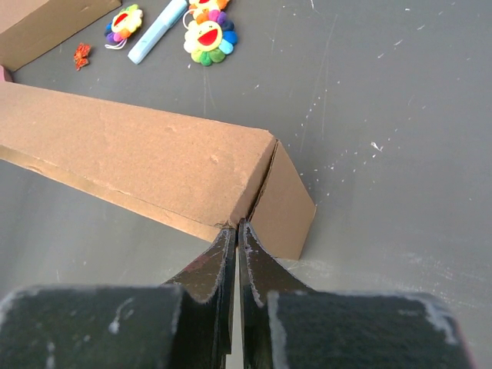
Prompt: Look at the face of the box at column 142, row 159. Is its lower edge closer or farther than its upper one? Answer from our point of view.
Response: closer

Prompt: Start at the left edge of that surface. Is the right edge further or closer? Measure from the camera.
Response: closer

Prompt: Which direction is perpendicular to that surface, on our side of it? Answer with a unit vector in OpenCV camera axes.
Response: [-0.24, -0.47, -0.85]

